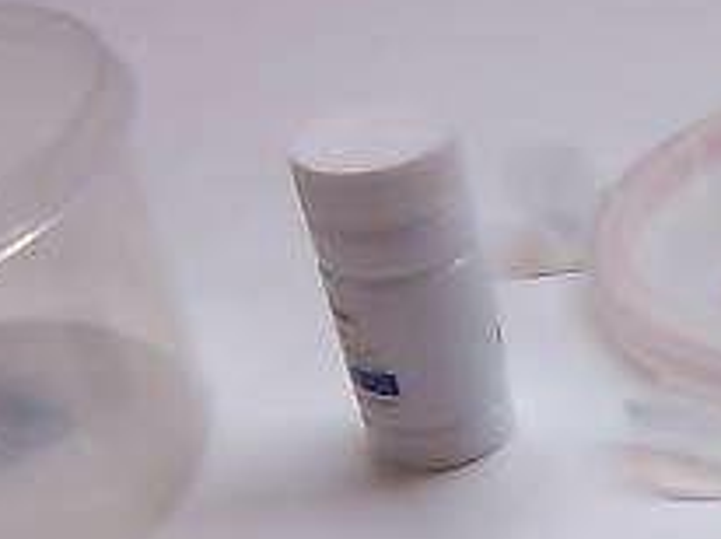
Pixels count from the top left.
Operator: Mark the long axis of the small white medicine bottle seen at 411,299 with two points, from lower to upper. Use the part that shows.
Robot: 456,470 and 362,115
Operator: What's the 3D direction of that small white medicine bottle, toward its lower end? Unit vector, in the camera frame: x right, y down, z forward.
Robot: [0.24, 0.87, 0.43]
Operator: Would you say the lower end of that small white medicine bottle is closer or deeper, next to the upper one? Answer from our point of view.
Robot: deeper
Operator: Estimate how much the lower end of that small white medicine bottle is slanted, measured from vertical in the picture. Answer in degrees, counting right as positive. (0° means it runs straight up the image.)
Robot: 15
